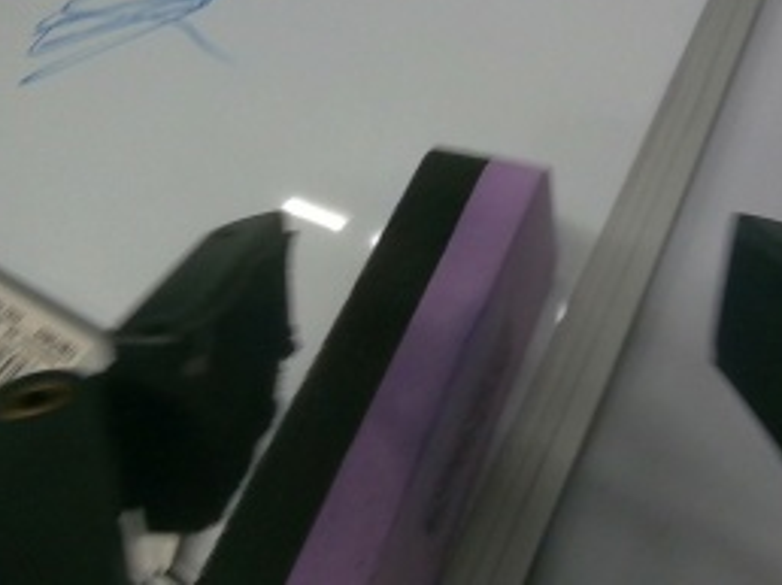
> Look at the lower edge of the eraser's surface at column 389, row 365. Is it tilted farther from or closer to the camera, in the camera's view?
Closer to the camera
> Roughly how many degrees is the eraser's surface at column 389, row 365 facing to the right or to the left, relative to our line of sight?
12° to the left
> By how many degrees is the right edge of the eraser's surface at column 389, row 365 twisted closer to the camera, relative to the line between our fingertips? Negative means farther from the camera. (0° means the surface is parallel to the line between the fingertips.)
8
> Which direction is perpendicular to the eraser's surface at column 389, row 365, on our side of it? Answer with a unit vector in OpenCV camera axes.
[-0.19, -0.45, -0.87]
